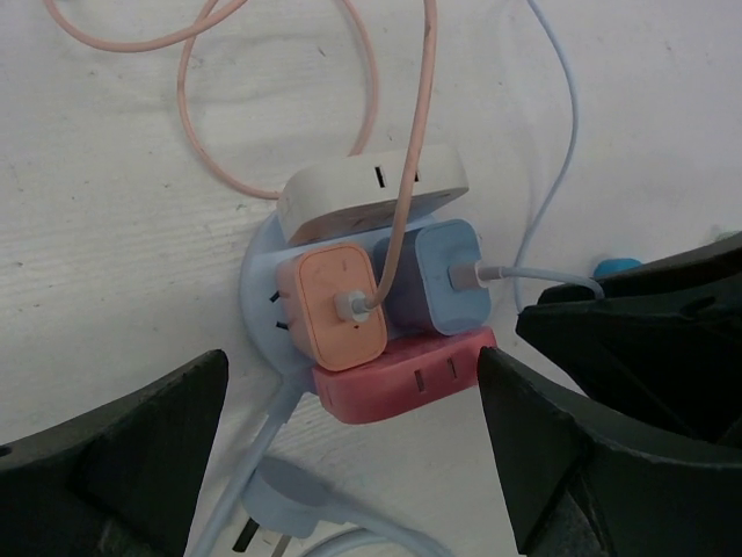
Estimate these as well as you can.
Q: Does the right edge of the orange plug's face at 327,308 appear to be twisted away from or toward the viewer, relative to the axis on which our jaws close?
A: away
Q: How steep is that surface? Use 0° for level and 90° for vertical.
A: 1 degree
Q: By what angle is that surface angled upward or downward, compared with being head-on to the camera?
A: down by 3 degrees
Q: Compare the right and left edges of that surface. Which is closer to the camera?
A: left
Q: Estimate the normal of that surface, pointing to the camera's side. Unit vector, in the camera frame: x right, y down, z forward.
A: (0.36, -0.01, -0.93)
